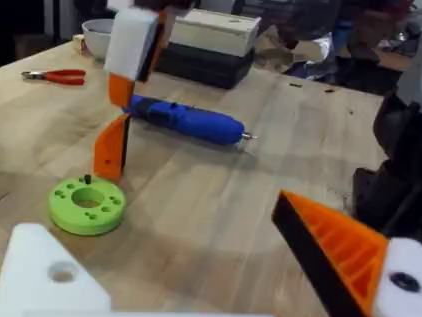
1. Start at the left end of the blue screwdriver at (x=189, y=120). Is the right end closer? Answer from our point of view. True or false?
True
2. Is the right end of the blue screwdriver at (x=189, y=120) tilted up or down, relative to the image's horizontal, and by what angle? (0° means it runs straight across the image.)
Down by 16 degrees
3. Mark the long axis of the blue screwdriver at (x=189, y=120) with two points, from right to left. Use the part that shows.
(x=255, y=139) and (x=127, y=102)
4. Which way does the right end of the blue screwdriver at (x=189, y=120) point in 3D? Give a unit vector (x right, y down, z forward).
[0.93, 0.32, -0.17]
